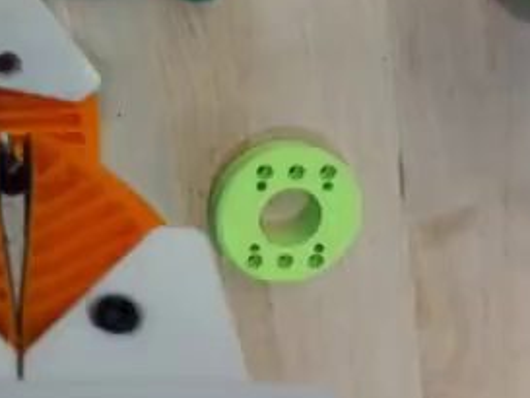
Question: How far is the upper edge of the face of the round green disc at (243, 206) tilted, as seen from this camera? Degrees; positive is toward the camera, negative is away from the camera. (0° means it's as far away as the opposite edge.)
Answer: 21

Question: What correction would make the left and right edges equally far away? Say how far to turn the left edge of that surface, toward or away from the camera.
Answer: Turn it 22 deg away from the camera.

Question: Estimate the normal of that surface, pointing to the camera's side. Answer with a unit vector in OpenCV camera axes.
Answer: (0.37, 0.33, -0.87)

